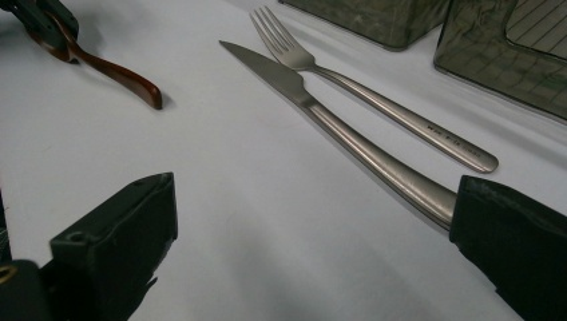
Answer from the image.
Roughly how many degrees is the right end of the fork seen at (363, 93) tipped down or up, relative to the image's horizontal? 30° down
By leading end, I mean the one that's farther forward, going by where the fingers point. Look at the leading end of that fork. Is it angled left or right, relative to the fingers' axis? Left
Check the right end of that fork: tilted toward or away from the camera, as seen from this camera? Toward
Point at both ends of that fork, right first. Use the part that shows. (493, 169) and (245, 24)
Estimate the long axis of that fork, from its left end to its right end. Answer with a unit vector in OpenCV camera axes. [0.61, 0.57, -0.54]
